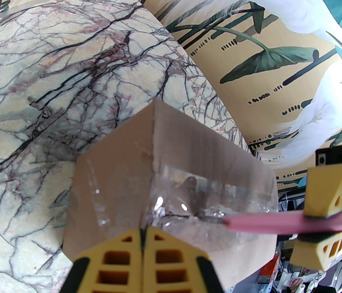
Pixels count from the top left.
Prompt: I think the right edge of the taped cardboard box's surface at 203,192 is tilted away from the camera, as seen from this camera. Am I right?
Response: Yes.

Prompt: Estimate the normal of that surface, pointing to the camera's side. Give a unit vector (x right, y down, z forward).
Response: (0.66, -0.23, -0.72)

